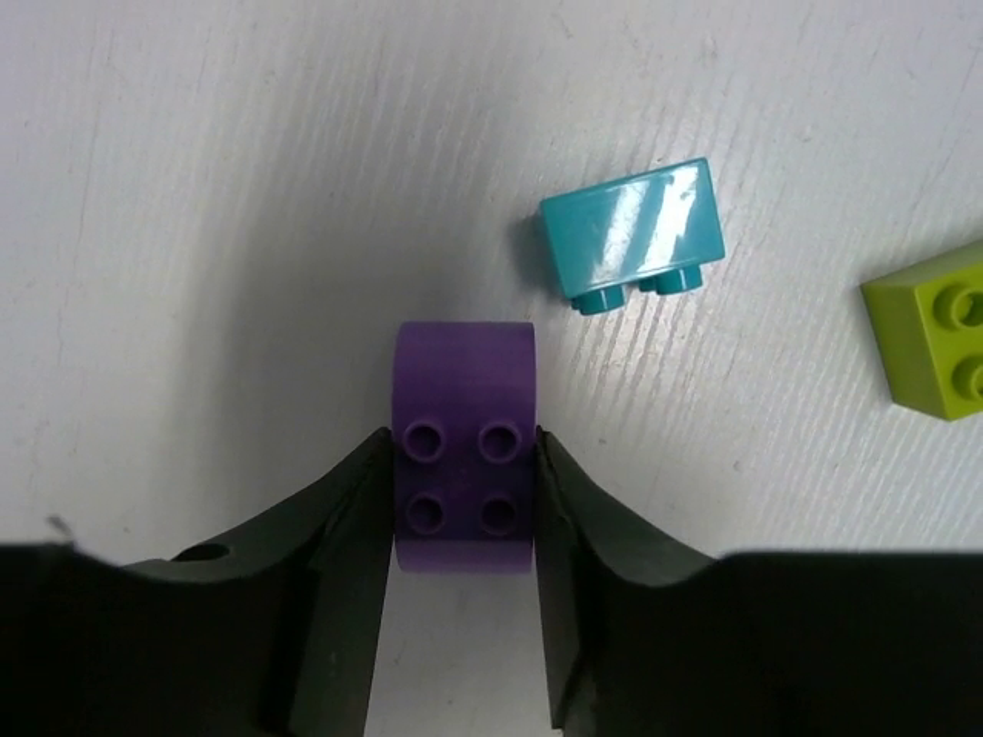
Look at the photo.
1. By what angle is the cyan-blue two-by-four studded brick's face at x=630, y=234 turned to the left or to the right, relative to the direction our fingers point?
1° to the left
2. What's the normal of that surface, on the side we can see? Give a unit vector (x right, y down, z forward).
x=-0.02, y=0.16, z=-0.99
